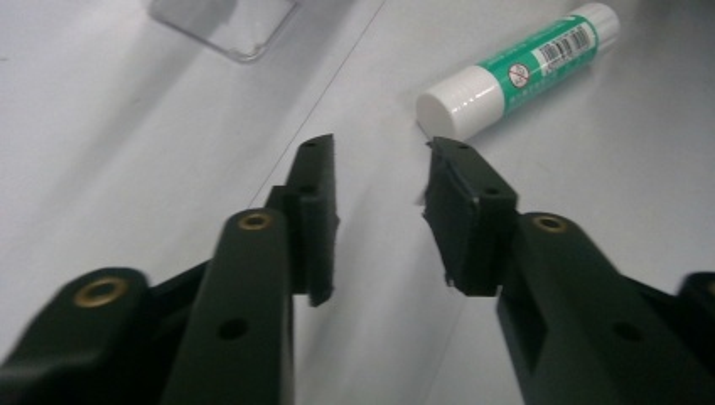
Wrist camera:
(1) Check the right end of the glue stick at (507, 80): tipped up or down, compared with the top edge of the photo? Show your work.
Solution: Ends: right (617, 18); left (422, 128)
Result: Up.
